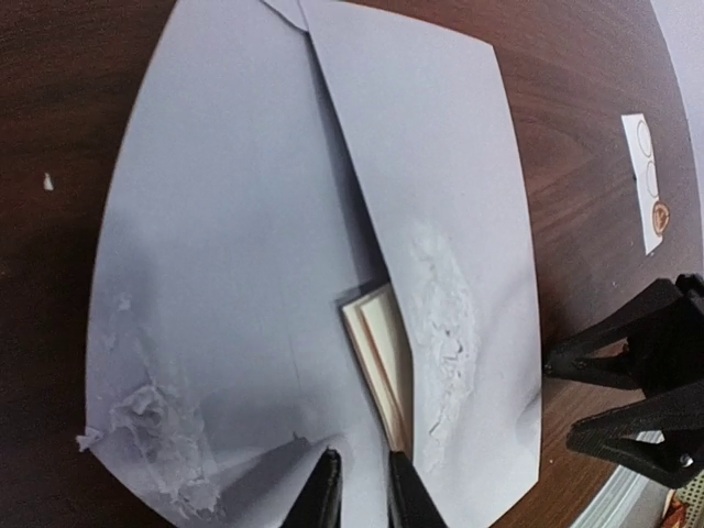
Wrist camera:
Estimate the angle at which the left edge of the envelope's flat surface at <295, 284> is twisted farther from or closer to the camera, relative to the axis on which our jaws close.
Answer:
32° closer to the camera
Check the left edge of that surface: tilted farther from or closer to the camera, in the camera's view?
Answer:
Closer to the camera
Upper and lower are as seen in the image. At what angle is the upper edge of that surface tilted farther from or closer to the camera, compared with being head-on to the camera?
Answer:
3° closer to the camera
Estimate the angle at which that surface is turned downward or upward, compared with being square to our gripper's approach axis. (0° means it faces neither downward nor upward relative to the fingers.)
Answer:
23° upward
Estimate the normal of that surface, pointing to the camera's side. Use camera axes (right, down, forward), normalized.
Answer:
(0.50, 0.00, -0.87)
